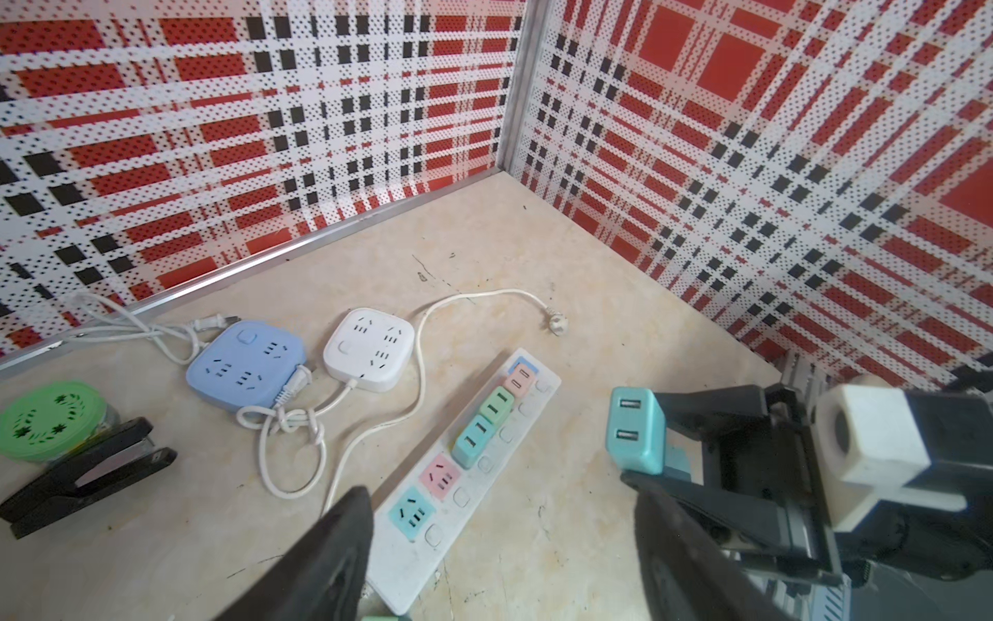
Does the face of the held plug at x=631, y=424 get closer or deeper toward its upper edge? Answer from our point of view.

deeper

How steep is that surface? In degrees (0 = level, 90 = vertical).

39 degrees

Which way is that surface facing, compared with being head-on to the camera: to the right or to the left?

to the left

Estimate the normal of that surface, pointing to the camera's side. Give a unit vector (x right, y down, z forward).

(-0.47, -0.55, -0.69)

